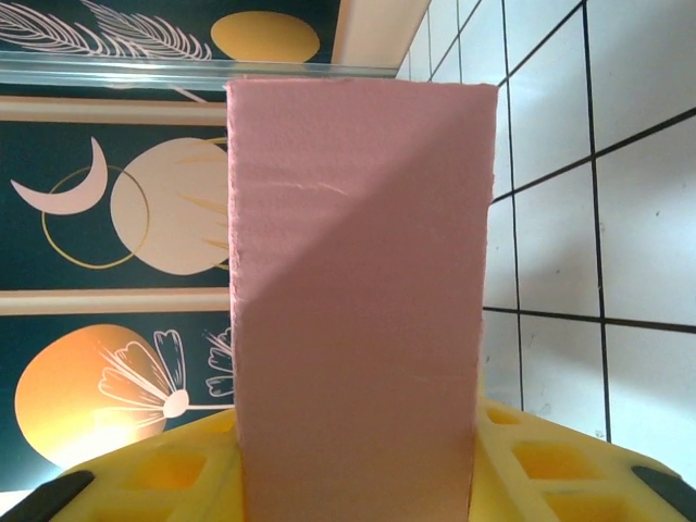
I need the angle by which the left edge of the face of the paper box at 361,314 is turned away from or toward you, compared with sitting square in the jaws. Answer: toward by 3 degrees
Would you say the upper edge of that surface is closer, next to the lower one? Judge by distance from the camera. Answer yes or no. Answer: yes
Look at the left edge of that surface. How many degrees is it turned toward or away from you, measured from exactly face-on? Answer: toward by 4 degrees
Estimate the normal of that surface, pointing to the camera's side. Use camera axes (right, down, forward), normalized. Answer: [0.03, 0.15, -0.99]
